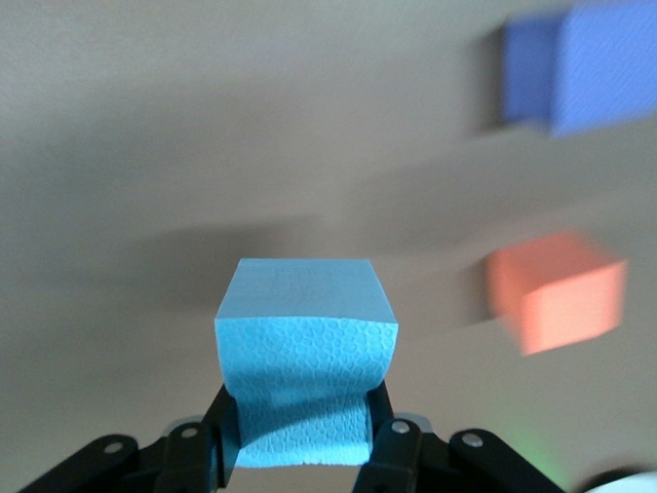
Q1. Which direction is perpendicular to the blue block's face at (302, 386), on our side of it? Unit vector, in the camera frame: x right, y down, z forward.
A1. (0.03, 0.27, -0.96)

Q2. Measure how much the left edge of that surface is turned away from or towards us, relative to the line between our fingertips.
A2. towards by 2 degrees

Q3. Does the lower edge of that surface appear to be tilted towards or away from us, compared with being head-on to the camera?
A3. away

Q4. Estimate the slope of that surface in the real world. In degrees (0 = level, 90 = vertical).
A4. 12 degrees

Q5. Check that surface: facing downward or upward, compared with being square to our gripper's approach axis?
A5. down

